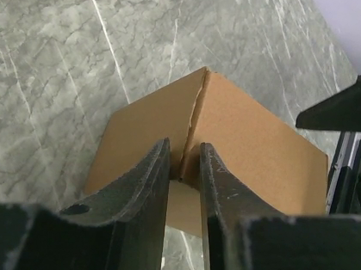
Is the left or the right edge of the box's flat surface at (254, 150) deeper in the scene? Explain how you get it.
Normal (right, down, forward): (0.60, -0.19, -0.78)
Result: the right edge
